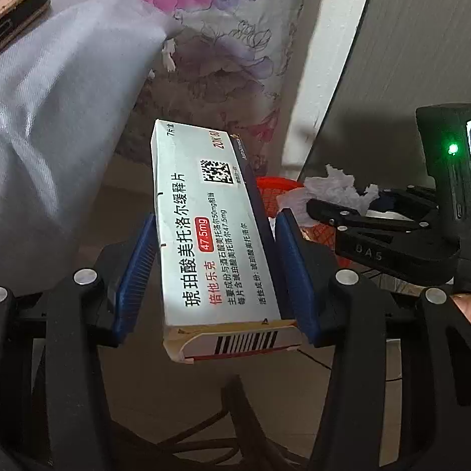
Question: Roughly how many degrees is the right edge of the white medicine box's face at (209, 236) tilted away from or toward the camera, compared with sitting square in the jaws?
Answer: away from the camera by 13°

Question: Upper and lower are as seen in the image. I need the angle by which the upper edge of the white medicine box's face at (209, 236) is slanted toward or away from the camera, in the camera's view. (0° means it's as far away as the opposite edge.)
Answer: away from the camera by 31°

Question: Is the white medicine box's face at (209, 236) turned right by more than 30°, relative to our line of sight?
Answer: no

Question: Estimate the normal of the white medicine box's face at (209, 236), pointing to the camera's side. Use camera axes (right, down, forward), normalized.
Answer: x=0.28, y=-0.52, z=-0.81

